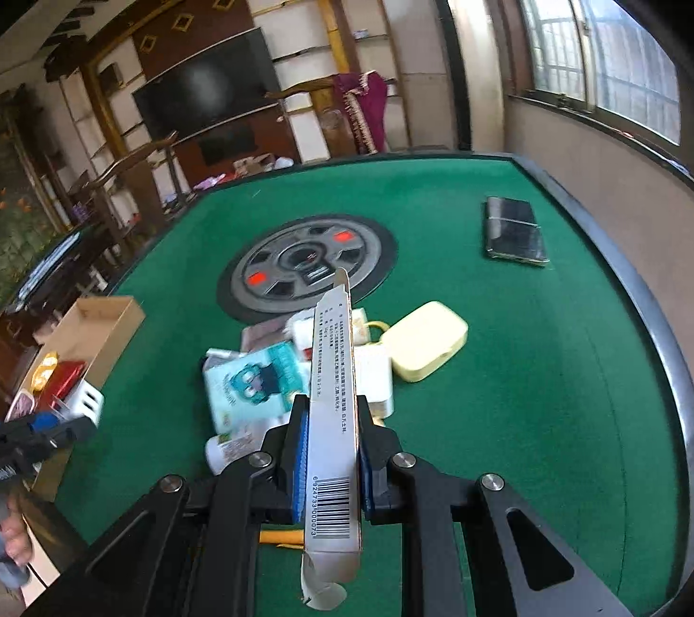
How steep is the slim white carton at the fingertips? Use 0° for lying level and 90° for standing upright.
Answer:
6 degrees
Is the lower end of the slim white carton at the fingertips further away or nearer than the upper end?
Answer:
Nearer
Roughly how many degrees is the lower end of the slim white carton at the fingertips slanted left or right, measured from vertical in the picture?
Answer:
0 degrees
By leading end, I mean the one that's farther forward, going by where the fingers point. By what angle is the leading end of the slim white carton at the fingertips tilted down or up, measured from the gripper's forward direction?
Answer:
27 degrees up
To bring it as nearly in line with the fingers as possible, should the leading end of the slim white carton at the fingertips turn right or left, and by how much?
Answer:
Turn it 1 degree left
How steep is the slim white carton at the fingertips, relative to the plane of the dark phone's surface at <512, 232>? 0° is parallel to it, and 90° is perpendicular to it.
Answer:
6 degrees
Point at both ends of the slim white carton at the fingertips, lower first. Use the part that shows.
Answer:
<333, 583> and <332, 270>
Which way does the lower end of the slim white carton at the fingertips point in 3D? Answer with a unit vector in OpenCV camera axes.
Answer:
[0.04, 0.61, -0.79]
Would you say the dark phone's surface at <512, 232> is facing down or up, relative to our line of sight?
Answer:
Up
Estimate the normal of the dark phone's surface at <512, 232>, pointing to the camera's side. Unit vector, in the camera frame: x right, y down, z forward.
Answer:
[-0.18, -0.70, -0.69]
